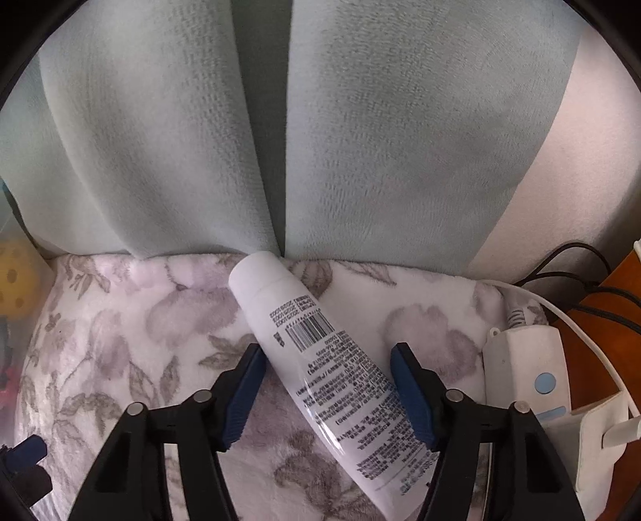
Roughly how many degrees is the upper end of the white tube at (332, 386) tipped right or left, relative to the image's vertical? 36 degrees left
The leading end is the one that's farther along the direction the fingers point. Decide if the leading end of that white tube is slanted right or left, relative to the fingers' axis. left
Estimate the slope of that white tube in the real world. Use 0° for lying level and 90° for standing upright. 3 degrees
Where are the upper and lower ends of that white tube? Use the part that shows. (247, 256) and (428, 502)
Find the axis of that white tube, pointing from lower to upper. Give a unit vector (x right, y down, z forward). [-0.56, -0.67, 0.49]
